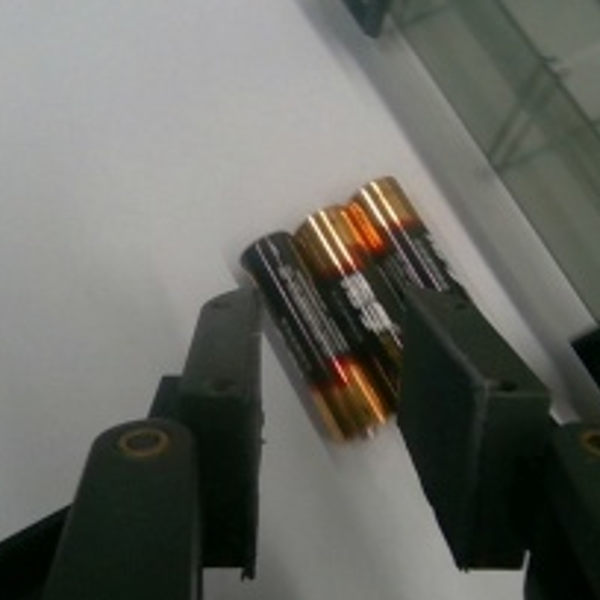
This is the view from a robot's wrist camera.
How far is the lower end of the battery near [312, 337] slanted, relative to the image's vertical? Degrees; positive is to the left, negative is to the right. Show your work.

Ends: lower [365, 437]; upper [260, 239]
Result: -28

